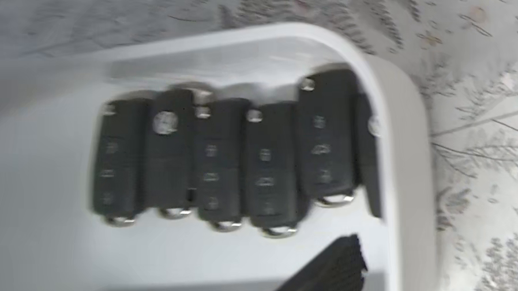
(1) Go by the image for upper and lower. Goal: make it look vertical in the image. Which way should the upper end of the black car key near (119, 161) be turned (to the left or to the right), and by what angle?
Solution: turn it 5 degrees left
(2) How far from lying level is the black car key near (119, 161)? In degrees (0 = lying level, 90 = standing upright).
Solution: 0 degrees
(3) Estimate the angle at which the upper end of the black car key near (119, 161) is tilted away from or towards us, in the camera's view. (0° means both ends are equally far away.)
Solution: 4 degrees towards
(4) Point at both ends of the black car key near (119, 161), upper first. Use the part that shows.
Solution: (124, 98) and (113, 228)
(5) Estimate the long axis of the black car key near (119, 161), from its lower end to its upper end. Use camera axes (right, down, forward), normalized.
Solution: x=-0.03, y=-1.00, z=-0.07
